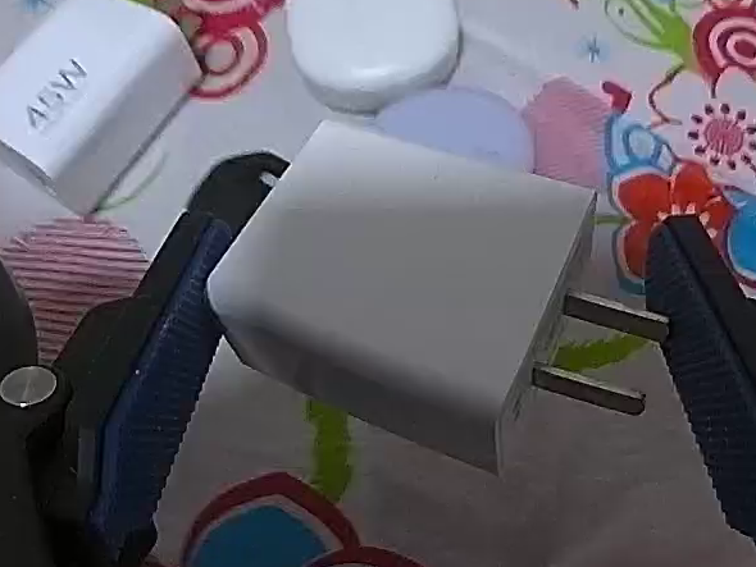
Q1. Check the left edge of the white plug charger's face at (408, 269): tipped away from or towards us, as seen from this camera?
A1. Away from us

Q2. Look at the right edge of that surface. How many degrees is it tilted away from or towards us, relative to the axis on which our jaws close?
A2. Towards us by 6°

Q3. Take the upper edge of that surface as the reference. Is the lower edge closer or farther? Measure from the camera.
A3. Closer

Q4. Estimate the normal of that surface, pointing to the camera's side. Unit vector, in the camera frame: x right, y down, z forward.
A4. [-0.15, -0.52, -0.84]

